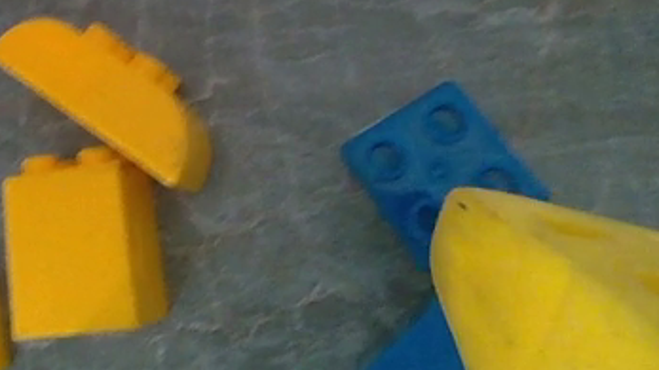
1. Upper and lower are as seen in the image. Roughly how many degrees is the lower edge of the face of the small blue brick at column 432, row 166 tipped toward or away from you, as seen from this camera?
6 deg toward me.
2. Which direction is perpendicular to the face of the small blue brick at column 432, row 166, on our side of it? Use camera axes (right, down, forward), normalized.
(-0.01, -0.07, -1.00)
